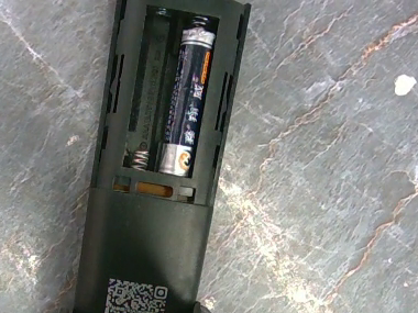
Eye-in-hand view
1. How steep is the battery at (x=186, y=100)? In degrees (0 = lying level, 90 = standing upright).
2°
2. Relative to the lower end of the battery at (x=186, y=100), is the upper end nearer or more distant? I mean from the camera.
More distant
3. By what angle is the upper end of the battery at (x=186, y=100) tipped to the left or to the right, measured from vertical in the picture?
11° right
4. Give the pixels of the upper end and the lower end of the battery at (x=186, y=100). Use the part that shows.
(x=202, y=16) and (x=173, y=174)
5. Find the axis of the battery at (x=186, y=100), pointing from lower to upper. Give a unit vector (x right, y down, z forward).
x=0.18, y=-0.98, z=0.12
